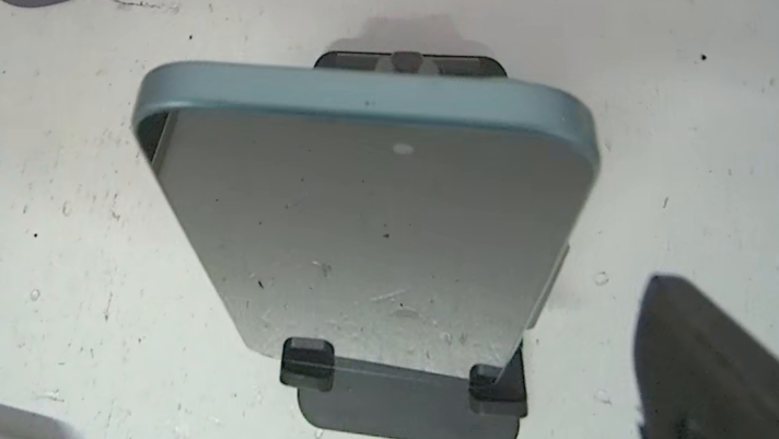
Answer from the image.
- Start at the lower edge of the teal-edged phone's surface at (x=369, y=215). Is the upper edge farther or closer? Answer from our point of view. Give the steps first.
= Normal (right, down, forward): x=-0.04, y=0.94, z=-0.34
Result: closer
